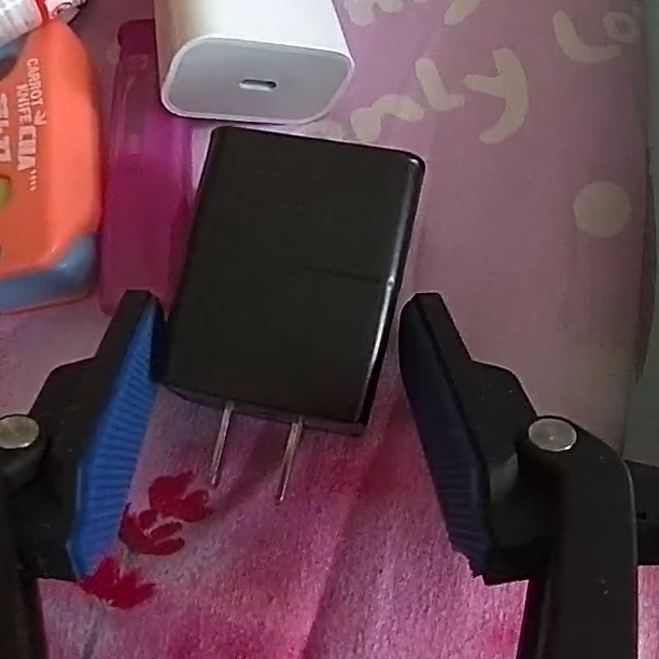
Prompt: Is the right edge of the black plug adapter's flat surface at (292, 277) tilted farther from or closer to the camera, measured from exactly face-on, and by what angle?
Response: Closer to the camera by 5°

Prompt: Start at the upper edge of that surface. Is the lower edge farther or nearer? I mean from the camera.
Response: Nearer

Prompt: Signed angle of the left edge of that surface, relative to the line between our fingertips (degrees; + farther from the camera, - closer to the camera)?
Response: 6

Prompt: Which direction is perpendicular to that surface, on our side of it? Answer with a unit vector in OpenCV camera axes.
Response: x=-0.03, y=-0.15, z=-0.99

